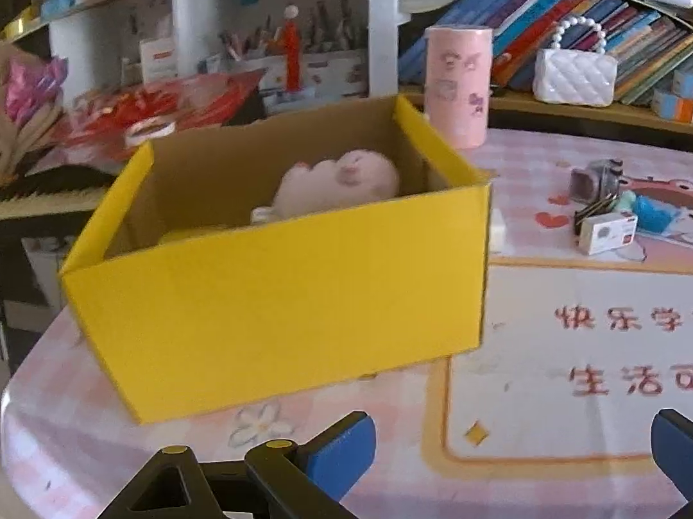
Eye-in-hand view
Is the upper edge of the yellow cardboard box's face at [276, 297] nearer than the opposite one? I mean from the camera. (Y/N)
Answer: Y
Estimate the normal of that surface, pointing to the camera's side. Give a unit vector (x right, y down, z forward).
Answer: (0.14, 0.53, -0.84)
